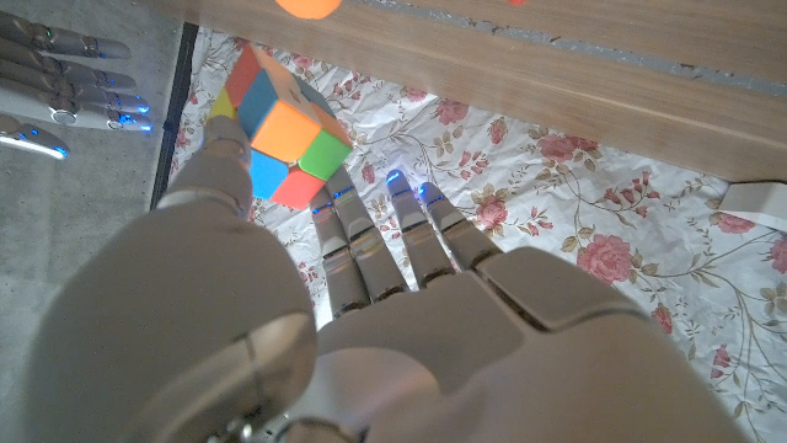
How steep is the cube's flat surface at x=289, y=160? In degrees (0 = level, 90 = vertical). 60 degrees
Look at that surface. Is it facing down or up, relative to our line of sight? down
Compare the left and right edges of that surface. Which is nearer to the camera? the left edge
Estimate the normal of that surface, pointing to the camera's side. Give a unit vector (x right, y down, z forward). [0.44, 0.77, -0.46]
